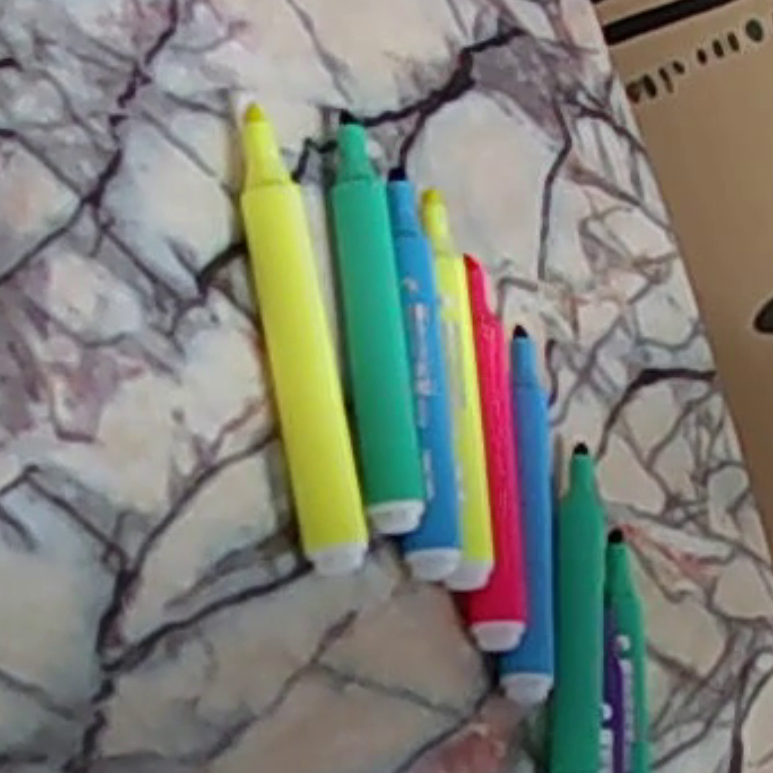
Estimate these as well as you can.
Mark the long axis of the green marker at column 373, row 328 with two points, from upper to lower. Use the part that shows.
column 349, row 122 and column 395, row 535
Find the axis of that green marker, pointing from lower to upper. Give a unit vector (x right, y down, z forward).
[-0.10, -0.94, 0.32]
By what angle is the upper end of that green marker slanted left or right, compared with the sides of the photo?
left by 6°
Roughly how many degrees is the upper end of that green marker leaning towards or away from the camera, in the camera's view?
away from the camera by 21°
